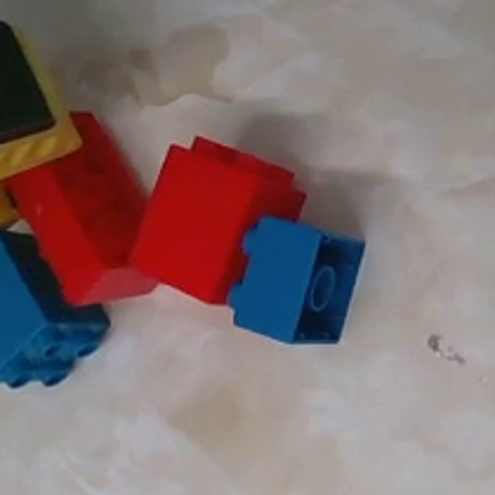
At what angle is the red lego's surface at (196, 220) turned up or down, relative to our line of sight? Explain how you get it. Normal (right, down, forward): x=-0.48, y=-0.09, z=-0.87
Result: 8 deg up
